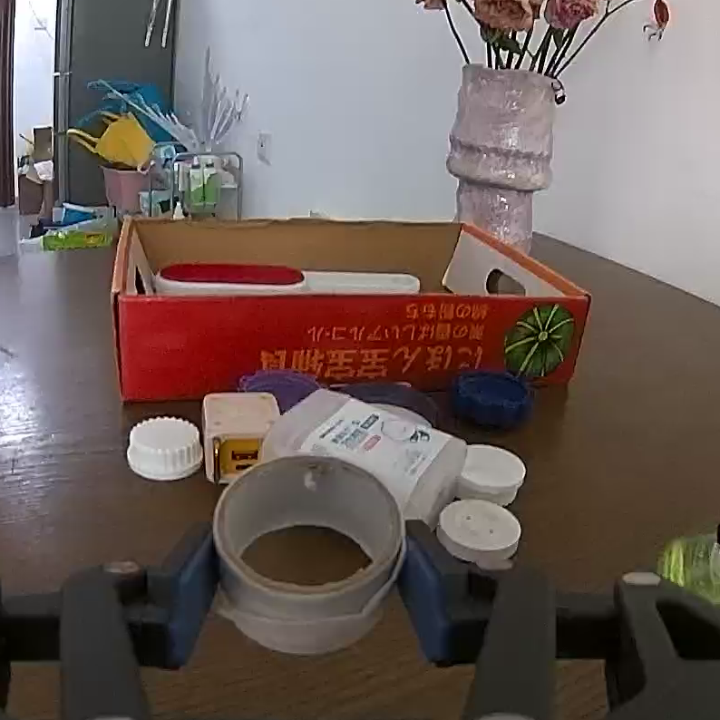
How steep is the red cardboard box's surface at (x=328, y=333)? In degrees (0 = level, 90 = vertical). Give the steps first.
Normal (right, down, forward): (0.28, 0.43, -0.86)
Up: (0.09, -0.91, -0.39)
Result: 88°
